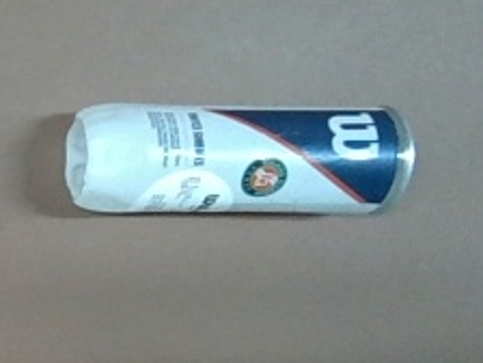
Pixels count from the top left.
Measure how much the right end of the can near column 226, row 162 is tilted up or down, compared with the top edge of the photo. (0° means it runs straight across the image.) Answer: 0 degrees
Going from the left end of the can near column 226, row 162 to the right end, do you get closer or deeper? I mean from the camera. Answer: deeper
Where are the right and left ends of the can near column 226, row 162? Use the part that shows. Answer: column 413, row 163 and column 65, row 161
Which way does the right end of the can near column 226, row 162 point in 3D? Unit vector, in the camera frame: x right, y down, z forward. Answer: x=0.91, y=0.03, z=0.42
